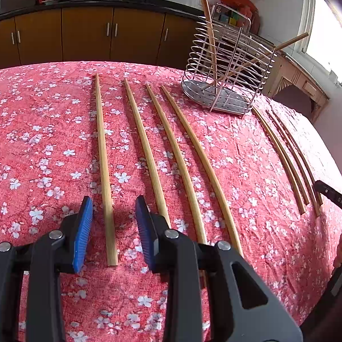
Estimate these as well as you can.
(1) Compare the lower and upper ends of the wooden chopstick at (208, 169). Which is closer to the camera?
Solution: lower
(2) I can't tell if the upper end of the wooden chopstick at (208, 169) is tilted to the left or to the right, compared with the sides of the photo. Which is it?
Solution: left
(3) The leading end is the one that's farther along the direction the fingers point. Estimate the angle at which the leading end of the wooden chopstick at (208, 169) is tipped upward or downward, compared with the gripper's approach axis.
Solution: 36 degrees up
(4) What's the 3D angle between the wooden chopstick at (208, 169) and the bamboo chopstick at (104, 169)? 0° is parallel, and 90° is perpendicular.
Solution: 0 degrees
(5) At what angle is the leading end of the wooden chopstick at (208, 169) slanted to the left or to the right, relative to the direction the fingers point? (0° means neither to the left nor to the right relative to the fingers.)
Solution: 7 degrees left
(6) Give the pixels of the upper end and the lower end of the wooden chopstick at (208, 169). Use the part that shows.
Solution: (161, 85) and (239, 258)
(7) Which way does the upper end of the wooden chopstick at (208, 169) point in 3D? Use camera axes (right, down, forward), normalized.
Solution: (-0.29, -0.82, 0.49)
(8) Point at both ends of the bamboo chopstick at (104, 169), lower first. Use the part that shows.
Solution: (113, 265) and (97, 73)
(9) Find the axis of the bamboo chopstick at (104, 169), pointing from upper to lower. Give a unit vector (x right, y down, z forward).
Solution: (0.28, 0.82, -0.49)
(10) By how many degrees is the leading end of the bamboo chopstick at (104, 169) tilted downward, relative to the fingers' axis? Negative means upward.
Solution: -36
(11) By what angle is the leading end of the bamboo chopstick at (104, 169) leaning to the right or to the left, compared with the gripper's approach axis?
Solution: 7 degrees left
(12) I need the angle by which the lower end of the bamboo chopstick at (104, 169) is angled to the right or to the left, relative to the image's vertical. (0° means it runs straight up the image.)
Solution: 5 degrees right
